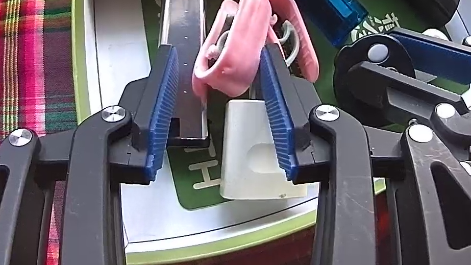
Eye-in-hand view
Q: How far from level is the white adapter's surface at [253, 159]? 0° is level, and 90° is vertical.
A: 11°
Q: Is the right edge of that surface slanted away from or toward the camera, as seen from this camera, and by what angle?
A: Away from the camera by 8°
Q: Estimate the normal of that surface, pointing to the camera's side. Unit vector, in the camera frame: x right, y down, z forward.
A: x=0.08, y=0.02, z=-1.00
